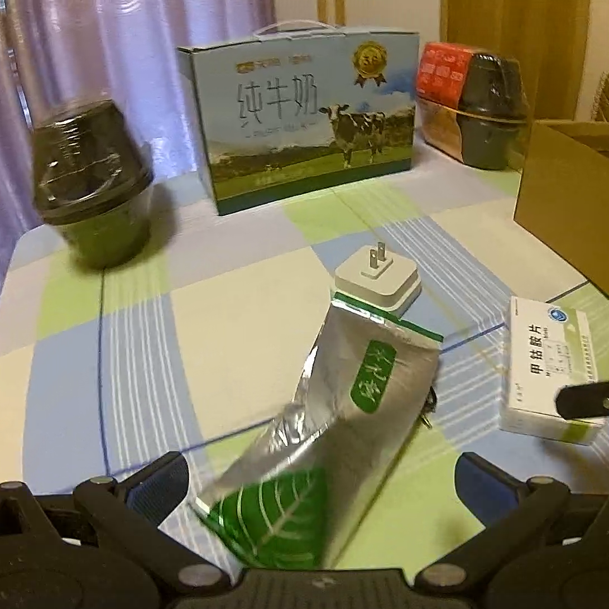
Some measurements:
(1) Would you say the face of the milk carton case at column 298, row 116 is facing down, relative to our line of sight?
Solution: Yes.
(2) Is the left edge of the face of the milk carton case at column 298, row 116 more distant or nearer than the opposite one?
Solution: Nearer.
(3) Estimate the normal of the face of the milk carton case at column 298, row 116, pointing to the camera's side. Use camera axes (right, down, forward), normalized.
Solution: x=0.41, y=0.58, z=-0.71
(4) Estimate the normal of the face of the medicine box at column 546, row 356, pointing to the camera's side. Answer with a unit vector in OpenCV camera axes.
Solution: x=-0.09, y=-0.77, z=-0.63
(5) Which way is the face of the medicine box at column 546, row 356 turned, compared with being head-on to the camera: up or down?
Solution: Up.
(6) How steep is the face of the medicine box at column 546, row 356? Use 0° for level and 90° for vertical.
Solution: 2 deg.
